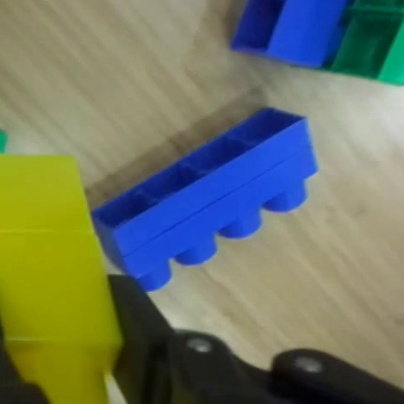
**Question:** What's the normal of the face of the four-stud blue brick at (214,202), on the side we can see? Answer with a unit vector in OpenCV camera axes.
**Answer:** (0.58, 0.24, -0.78)

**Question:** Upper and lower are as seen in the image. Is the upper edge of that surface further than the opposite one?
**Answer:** no

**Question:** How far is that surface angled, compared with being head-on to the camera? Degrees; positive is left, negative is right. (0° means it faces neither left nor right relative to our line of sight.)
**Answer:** -37

